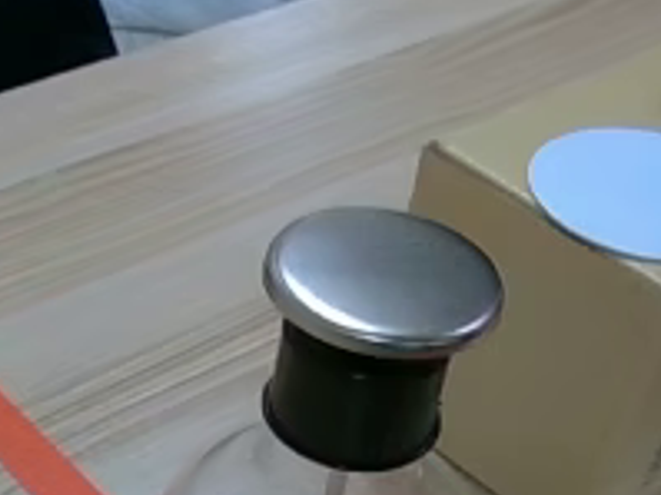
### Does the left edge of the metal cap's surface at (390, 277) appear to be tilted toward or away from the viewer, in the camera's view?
Toward

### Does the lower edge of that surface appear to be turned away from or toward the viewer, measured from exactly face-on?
Toward

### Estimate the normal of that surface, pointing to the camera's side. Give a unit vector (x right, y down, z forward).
(0.16, -0.80, -0.57)

